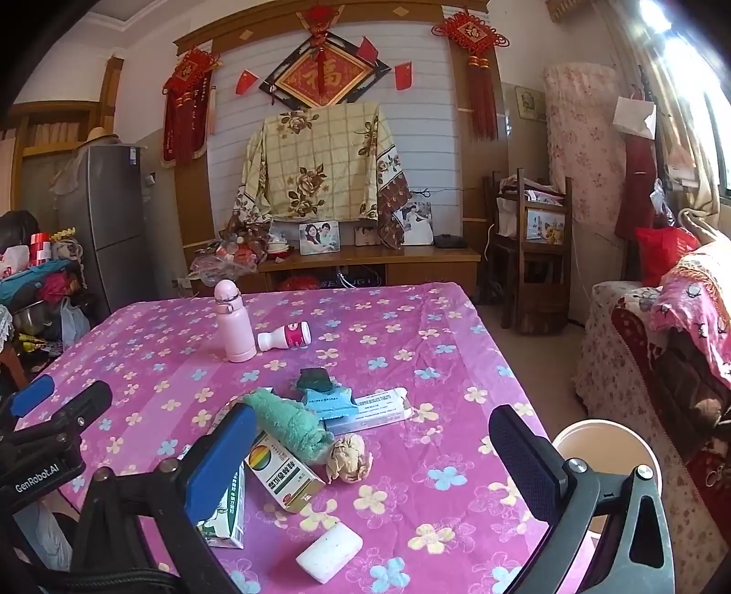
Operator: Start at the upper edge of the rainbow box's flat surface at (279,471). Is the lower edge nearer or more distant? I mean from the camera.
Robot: Nearer.
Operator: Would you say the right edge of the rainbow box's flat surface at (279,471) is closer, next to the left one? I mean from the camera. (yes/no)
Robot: Yes.
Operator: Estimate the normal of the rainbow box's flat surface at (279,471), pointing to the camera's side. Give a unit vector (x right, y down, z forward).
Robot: [-0.29, -0.78, -0.55]
